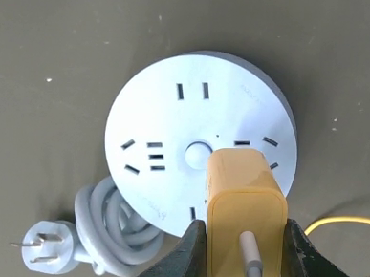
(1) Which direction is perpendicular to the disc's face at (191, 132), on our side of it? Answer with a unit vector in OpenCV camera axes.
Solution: x=-0.26, y=0.25, z=-0.93
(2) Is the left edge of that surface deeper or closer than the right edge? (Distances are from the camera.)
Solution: deeper
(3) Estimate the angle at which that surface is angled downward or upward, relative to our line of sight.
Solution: 14 deg downward
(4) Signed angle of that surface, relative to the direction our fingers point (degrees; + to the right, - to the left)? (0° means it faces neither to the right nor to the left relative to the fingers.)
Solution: -6
